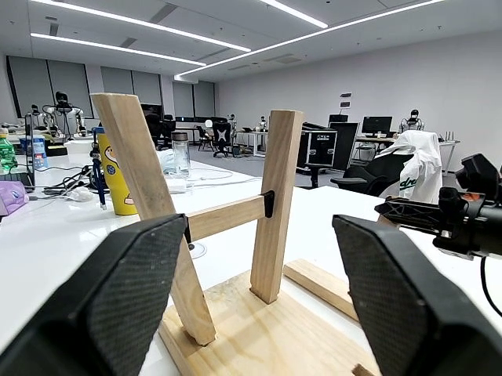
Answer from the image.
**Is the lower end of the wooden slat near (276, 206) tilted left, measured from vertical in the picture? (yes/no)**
Yes

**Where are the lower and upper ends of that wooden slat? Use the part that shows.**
(262, 302) and (291, 110)

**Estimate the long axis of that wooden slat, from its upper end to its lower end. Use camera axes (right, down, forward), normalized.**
x=-0.13, y=0.99, z=0.06

